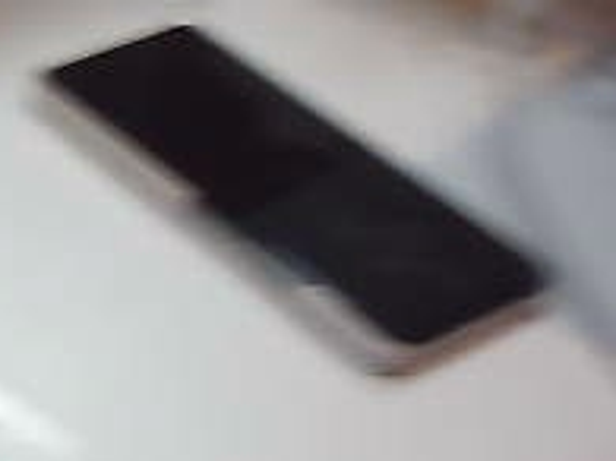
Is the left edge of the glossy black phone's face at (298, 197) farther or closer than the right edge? closer
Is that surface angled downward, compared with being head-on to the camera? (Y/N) N
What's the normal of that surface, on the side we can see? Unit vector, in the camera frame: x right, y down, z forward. [0.32, -0.77, -0.55]
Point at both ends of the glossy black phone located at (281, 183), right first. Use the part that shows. (490, 343) and (78, 27)
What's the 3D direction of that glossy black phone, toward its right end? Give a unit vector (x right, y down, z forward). [0.70, 0.58, -0.41]
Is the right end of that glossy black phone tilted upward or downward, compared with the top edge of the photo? down
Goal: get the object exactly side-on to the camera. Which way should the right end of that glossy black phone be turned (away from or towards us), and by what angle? turn it away from us by 27°
